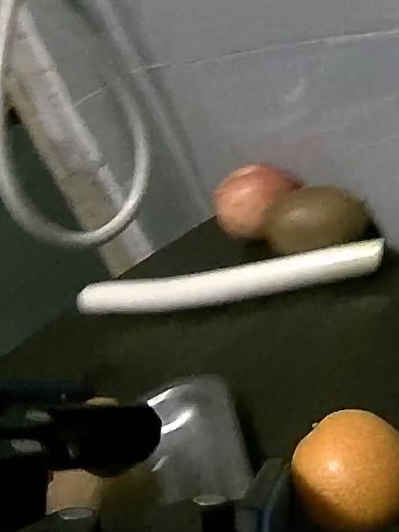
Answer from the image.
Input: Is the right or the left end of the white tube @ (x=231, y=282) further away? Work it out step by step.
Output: Ends: left (x=78, y=309); right (x=386, y=258)
Axis, right to left (right, down, forward): (-0.81, 0.15, 0.57)
Result: Left.
